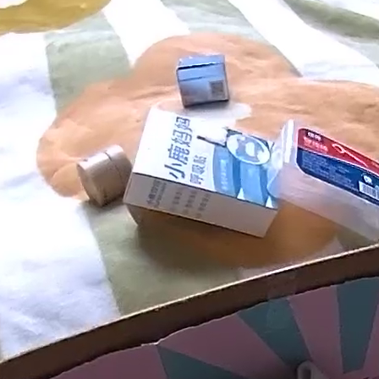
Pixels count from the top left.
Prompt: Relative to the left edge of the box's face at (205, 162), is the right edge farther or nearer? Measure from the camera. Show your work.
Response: Normal (right, down, forward): [0.26, -0.69, -0.68]
Result: farther

